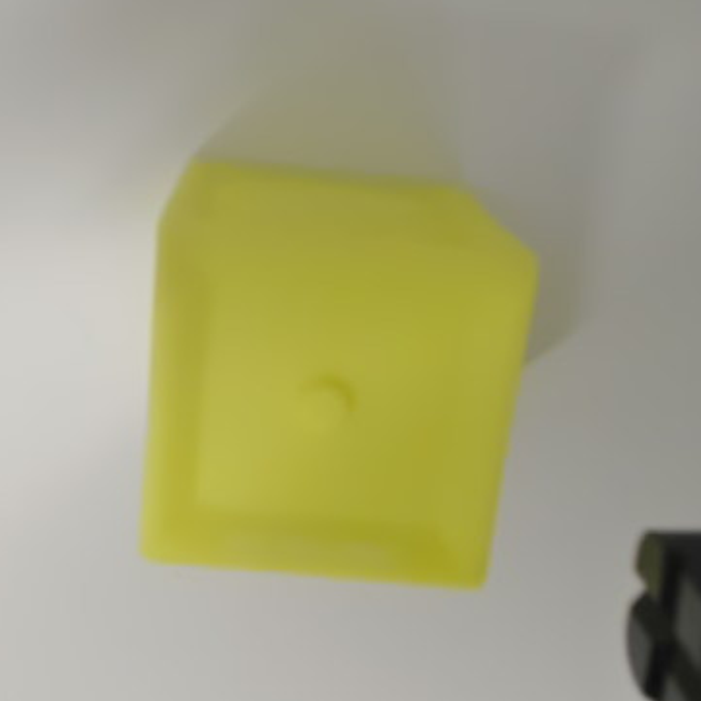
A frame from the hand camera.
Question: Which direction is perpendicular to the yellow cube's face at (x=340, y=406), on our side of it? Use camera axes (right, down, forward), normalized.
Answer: [0.09, 0.32, -0.94]

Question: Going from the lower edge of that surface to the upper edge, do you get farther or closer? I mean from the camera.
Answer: closer

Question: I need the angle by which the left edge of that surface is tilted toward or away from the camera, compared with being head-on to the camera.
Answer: 5 degrees toward the camera

